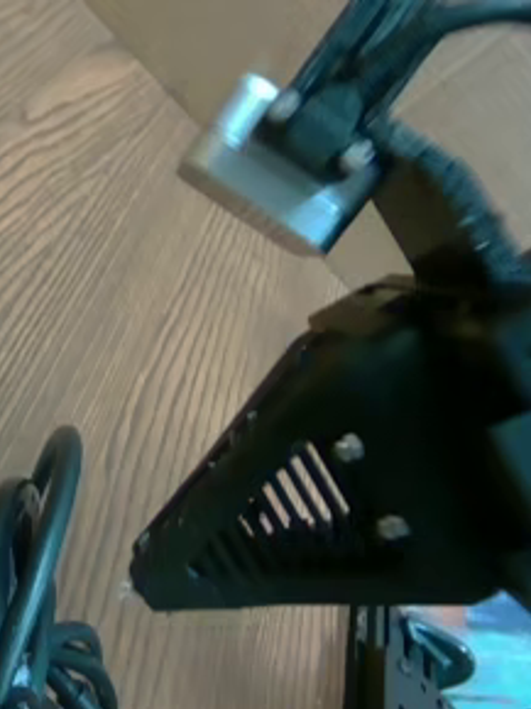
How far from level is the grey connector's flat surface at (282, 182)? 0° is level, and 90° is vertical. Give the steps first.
Normal (right, down, forward): (0.00, 0.26, -0.97)
Up: (0.77, -0.51, -0.39)
Result: 76 deg
